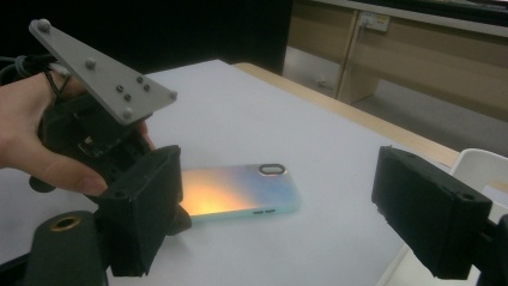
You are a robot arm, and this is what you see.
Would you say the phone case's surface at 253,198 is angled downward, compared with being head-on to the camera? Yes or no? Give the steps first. Normal (right, down, forward): x=0.05, y=-0.83, z=-0.55
Result: no
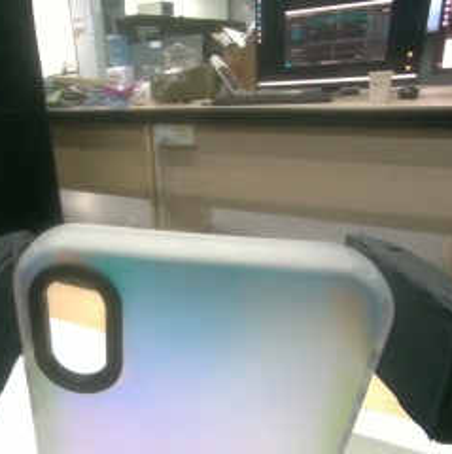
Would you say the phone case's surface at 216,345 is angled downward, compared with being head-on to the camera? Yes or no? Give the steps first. Normal (right, down, forward): x=0.09, y=0.35, z=-0.93
Result: yes
